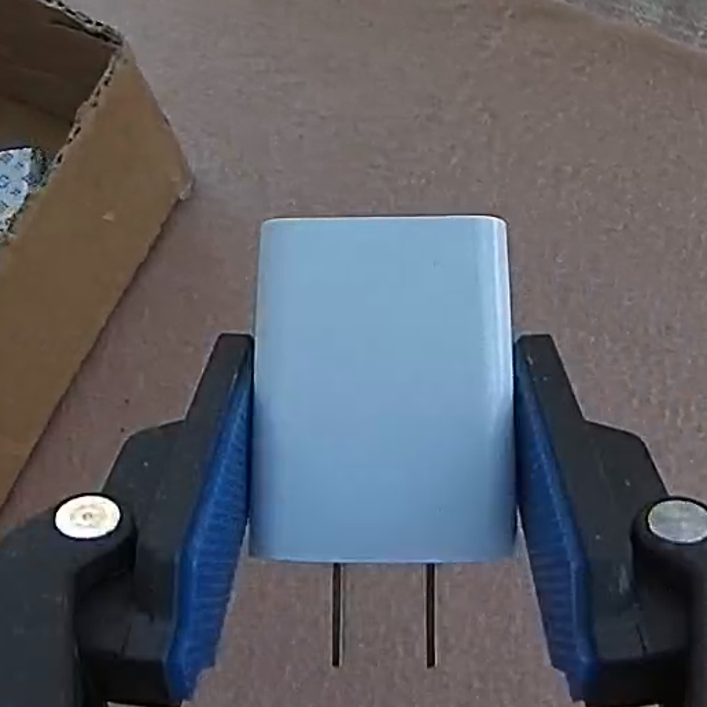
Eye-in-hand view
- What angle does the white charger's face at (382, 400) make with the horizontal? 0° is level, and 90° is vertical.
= 9 degrees
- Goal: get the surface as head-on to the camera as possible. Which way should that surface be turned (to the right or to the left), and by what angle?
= turn it 5 degrees right
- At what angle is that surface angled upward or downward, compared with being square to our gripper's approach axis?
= 39 degrees up
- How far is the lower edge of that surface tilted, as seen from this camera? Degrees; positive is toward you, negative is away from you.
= 6
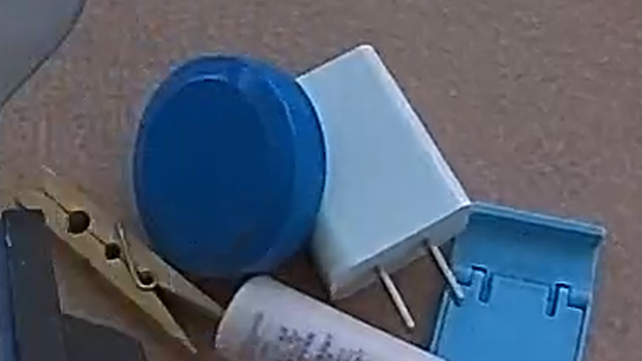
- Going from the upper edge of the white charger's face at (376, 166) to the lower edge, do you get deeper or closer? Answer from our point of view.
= closer
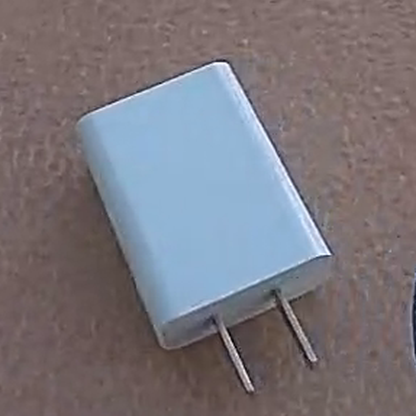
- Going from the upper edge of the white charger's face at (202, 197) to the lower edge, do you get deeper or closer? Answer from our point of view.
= closer
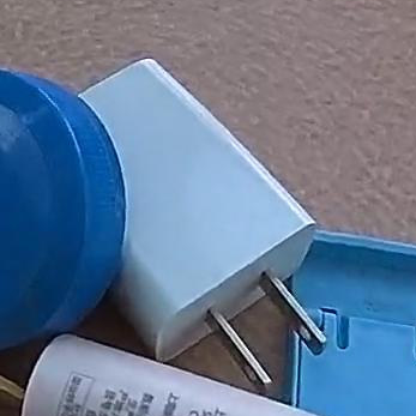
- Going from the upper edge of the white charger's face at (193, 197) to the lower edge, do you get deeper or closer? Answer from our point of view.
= closer
